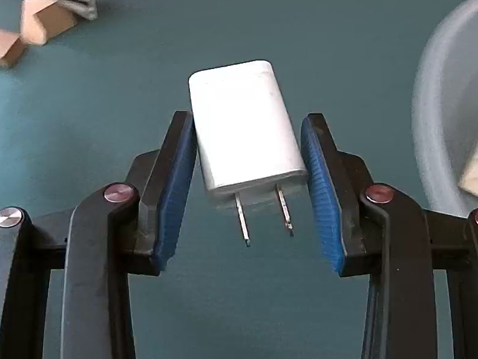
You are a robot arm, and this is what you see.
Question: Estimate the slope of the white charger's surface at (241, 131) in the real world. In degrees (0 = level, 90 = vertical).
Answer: 5 degrees

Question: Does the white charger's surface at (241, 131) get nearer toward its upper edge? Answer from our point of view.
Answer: no

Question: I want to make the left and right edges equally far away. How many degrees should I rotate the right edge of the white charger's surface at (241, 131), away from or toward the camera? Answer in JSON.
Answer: {"turn": "away", "degrees": 4}

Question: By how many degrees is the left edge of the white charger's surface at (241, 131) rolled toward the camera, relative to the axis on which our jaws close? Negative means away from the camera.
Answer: -3

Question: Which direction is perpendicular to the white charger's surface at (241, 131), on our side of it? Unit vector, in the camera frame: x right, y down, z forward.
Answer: x=-0.06, y=-0.37, z=-0.93

